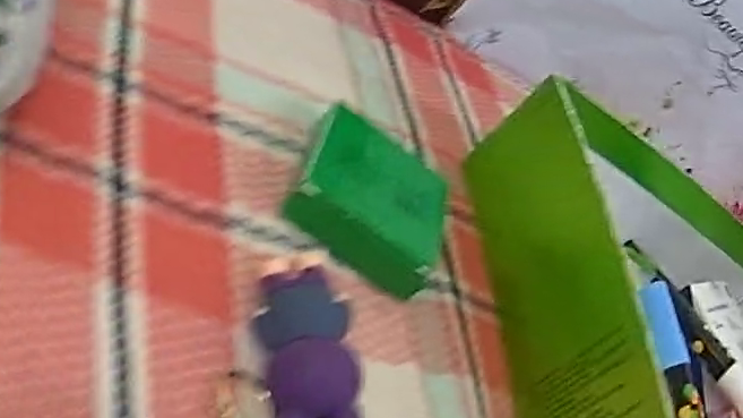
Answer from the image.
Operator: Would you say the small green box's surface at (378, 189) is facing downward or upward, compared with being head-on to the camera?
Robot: upward
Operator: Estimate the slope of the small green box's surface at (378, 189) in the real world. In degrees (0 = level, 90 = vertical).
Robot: 5 deg
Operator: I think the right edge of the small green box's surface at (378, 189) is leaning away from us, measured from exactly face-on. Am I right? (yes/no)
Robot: yes
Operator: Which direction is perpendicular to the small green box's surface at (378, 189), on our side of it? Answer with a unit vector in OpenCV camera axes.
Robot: (0.58, -0.58, -0.57)
